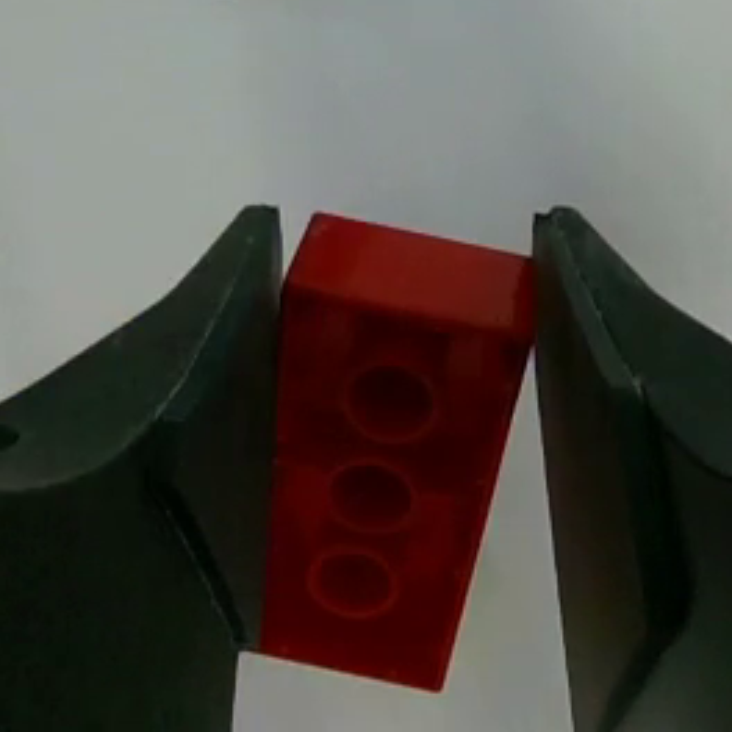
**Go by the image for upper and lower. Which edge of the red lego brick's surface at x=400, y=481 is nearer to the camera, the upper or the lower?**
upper

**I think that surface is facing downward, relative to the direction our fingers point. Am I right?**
no

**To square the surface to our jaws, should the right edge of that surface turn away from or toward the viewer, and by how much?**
turn it 4 deg away from the viewer

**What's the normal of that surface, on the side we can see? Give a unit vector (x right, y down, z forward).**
[-0.11, 0.54, -0.83]

